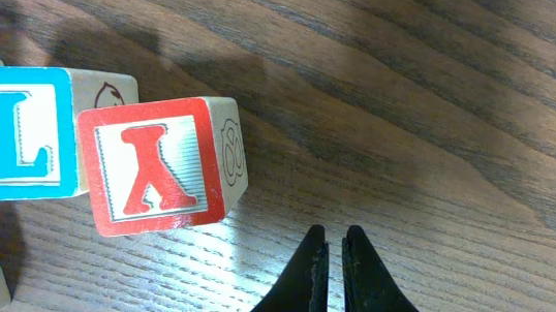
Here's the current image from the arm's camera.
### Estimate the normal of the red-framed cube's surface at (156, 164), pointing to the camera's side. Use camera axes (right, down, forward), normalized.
(-0.10, 0.17, -0.98)

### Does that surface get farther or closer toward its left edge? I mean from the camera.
farther

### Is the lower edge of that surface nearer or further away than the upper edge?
further away

